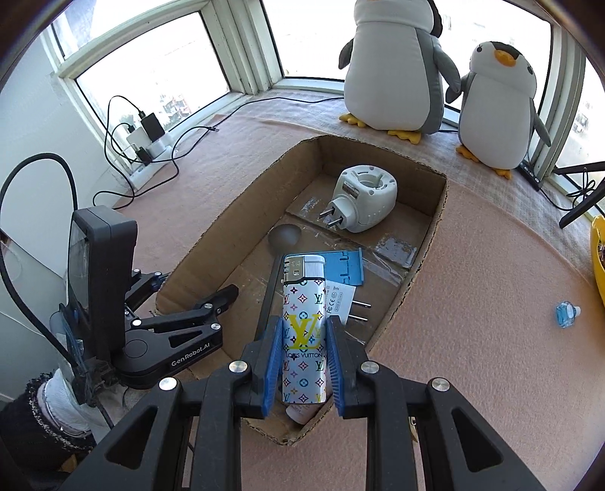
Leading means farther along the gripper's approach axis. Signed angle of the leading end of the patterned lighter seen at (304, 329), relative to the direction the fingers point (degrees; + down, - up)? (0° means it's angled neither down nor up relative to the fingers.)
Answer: -59
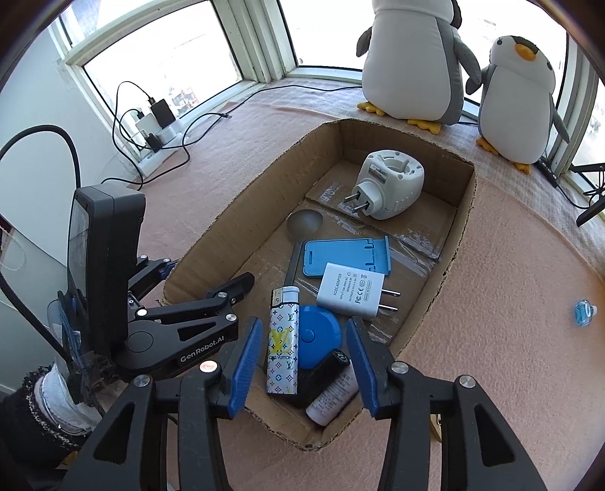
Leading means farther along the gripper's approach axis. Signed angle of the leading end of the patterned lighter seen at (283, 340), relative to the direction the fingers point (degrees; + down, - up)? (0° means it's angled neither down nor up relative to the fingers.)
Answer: -50
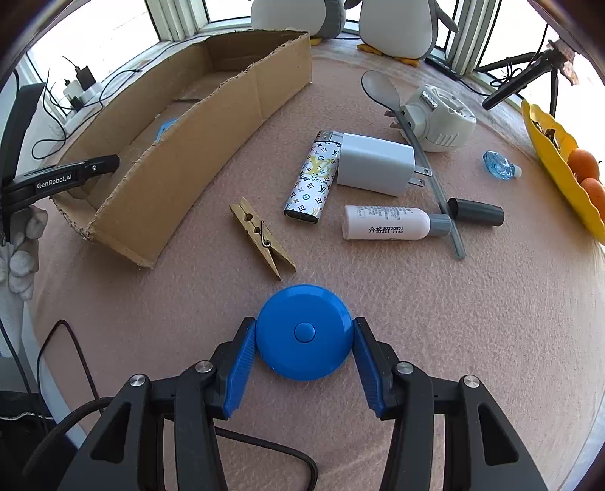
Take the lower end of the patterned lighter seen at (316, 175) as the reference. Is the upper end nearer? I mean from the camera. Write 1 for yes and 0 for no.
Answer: 0
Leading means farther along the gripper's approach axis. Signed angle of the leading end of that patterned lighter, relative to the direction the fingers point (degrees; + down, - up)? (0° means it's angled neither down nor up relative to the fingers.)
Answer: -58
